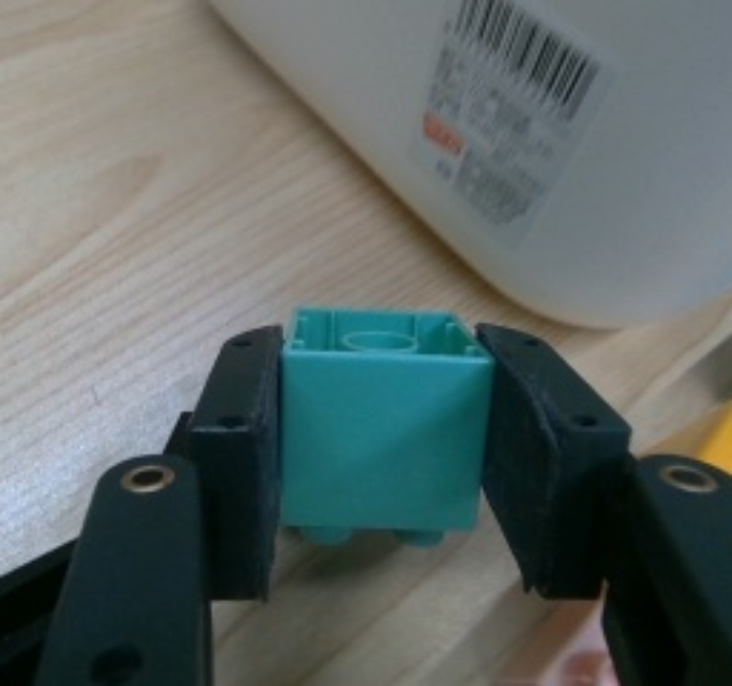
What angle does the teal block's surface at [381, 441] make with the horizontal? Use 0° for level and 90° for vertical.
36°.

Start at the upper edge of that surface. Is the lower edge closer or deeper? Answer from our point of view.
Deeper.

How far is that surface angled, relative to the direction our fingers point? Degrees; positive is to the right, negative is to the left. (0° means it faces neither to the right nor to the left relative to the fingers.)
0

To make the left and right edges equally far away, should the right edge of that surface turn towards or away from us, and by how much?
Turn it 6° towards us.

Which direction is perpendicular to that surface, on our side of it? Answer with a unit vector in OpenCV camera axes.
(0.08, 0.14, -0.99)

